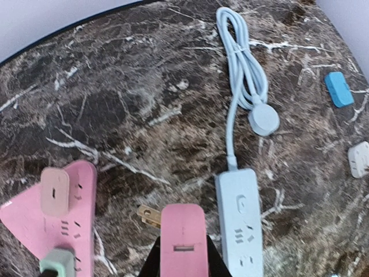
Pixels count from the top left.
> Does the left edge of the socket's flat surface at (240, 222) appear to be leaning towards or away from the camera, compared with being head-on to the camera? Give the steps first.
Normal (right, down, forward): x=0.13, y=-0.20, z=-0.97
Result: towards
